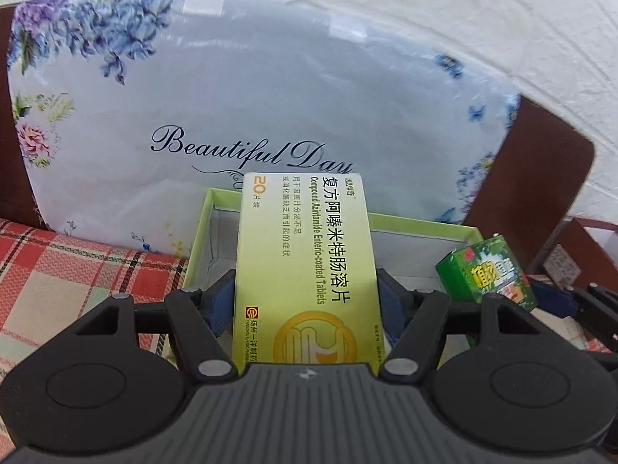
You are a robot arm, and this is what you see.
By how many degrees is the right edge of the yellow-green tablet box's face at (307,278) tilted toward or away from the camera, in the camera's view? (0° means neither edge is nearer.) away from the camera by 3 deg
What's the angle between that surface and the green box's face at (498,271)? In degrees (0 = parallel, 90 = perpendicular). 5 deg
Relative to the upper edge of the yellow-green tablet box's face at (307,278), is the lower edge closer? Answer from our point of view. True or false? true
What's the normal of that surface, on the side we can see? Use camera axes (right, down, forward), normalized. (0.06, -0.42, -0.91)
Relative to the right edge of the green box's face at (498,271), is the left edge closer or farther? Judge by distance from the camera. closer
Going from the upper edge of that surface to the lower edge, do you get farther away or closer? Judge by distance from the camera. closer
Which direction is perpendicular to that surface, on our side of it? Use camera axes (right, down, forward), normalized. (0.13, -0.38, -0.91)
